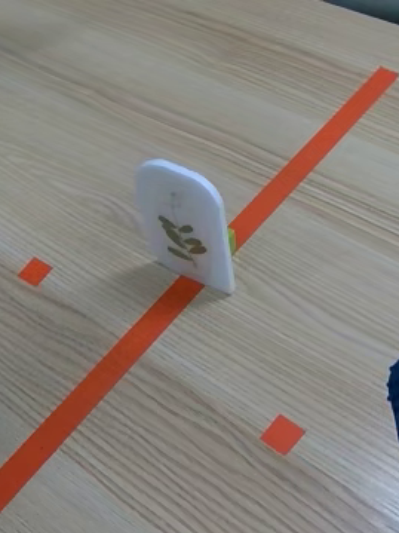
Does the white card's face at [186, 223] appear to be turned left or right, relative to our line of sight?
left
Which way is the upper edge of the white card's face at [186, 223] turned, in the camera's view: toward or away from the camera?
toward
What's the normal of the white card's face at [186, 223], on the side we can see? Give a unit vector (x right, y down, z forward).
[-0.51, 0.68, -0.52]
